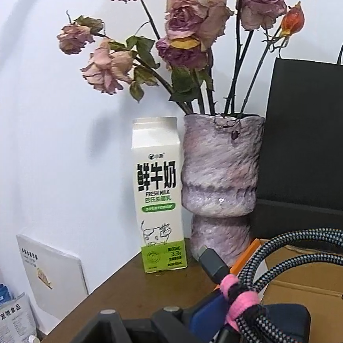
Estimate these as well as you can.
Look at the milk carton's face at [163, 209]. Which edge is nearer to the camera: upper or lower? upper
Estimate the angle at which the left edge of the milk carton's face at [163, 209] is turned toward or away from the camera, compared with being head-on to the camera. 5 degrees toward
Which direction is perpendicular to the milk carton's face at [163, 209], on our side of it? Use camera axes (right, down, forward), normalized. x=0.10, y=0.19, z=-0.98
